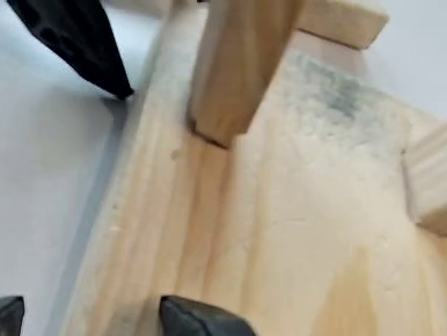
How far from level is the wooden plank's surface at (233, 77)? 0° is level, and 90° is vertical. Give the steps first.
Normal (right, down, forward): [0.00, 0.60, -0.80]
Up: [0.51, -0.57, -0.65]
Result: 80°
